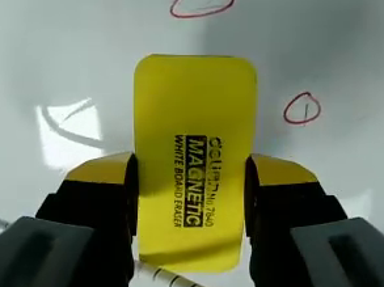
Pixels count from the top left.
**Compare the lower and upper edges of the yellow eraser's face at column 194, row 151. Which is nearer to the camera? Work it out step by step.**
Normal (right, down, forward): (0.05, 0.19, -0.98)
Result: upper

